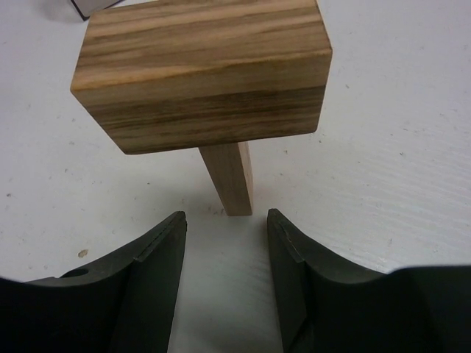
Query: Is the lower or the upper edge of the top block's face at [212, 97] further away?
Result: the lower edge
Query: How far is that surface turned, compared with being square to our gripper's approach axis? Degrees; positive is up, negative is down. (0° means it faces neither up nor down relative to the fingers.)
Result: -10
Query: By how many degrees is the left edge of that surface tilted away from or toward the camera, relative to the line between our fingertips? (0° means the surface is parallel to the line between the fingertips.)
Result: 3 degrees toward the camera
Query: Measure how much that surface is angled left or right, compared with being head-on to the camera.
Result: 0 degrees
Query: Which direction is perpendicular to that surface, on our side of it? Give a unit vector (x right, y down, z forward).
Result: [0.05, 0.86, -0.51]
